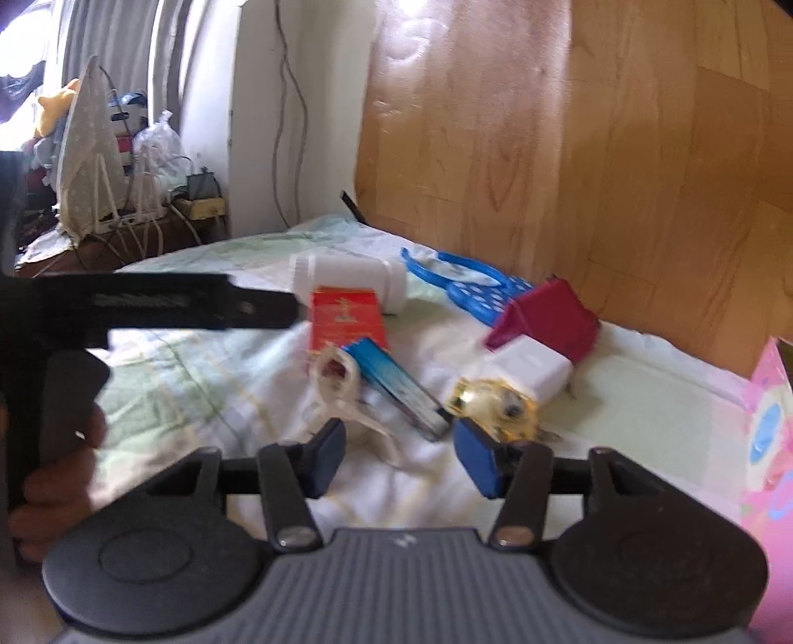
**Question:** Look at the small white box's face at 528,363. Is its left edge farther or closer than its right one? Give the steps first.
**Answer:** Normal (right, down, forward): (0.07, -0.85, -0.52)
Result: closer

